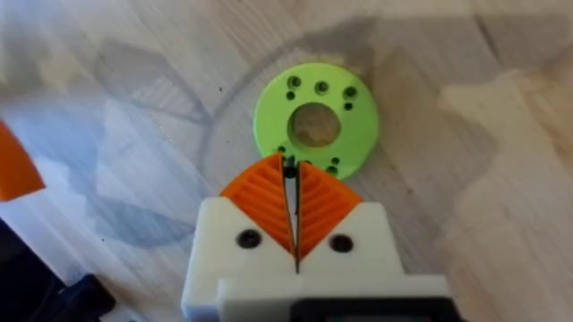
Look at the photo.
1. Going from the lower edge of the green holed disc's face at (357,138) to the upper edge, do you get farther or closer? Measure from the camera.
Closer
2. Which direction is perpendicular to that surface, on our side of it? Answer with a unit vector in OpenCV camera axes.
x=-0.19, y=0.36, z=-0.91
